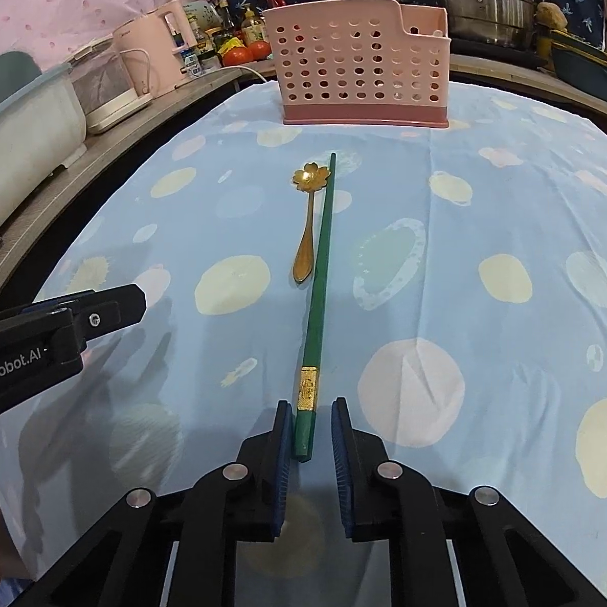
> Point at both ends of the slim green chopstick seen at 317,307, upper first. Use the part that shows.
333,153 and 300,461
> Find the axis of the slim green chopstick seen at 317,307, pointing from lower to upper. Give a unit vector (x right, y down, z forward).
(0.11, -0.79, 0.61)
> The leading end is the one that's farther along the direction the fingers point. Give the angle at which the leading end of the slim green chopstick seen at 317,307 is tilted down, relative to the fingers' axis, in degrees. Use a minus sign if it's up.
-43
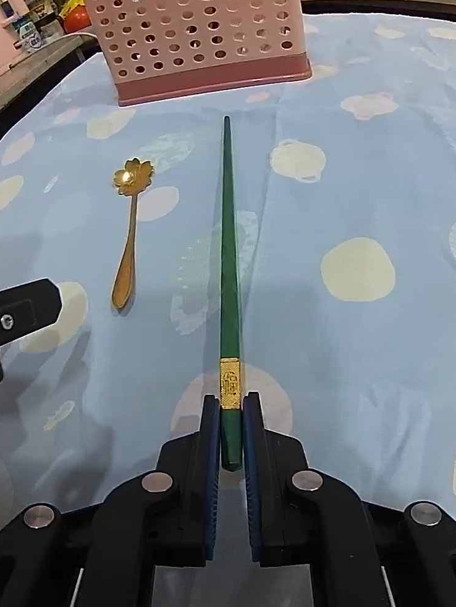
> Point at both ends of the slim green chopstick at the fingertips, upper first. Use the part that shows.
226,116 and 232,471
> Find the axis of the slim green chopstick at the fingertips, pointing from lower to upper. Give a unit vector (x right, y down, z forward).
(-0.01, -0.78, 0.62)
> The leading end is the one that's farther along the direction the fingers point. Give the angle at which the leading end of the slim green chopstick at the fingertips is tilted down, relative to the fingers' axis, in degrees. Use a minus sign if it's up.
-38
